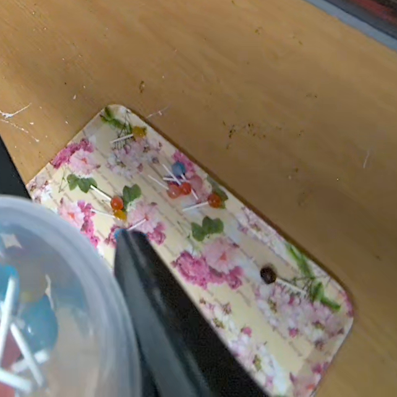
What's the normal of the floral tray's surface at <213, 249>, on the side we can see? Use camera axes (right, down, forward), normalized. [0.18, -0.33, -0.93]
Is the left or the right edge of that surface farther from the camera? right
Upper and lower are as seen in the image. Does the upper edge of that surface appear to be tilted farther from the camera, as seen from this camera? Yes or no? yes
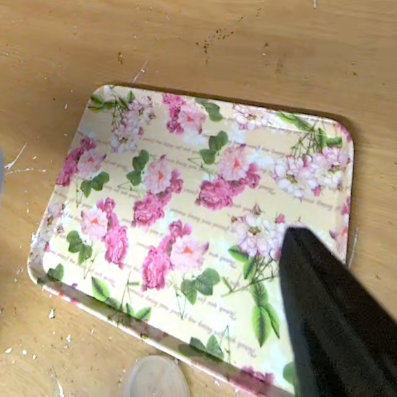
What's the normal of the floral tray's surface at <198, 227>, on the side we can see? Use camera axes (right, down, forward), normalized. [-0.29, -0.27, -0.92]
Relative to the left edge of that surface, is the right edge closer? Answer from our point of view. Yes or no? yes
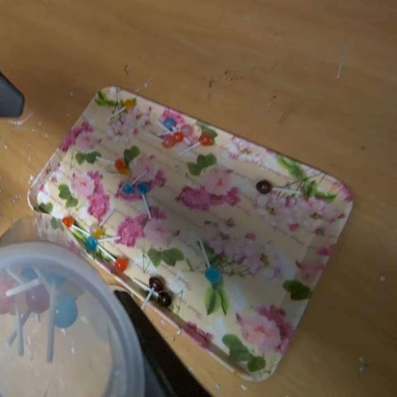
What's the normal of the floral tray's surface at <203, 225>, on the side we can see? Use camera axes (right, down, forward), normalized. [0.21, -0.30, -0.93]
